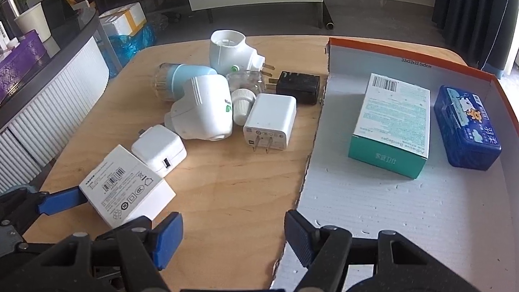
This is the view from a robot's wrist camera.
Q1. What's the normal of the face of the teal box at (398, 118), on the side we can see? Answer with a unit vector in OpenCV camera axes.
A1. [-0.12, -0.65, -0.75]

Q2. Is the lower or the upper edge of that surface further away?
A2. Upper.

